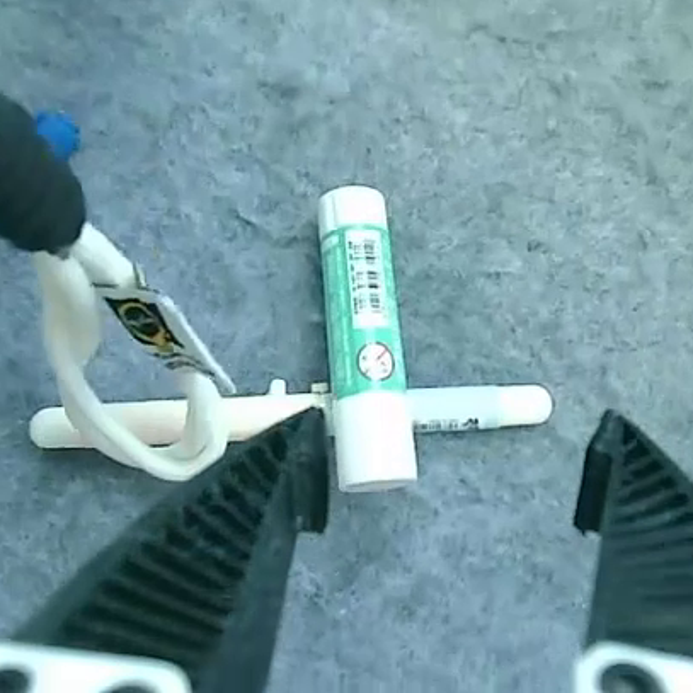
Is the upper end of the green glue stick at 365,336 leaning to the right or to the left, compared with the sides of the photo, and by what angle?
5° to the left.

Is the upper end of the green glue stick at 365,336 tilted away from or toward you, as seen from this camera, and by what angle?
14° away from me.

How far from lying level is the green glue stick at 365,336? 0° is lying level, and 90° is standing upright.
6°.

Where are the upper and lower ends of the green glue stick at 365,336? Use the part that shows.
353,185 and 377,491

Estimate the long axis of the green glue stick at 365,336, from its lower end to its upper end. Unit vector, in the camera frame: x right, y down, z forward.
(-0.07, -0.97, 0.22)

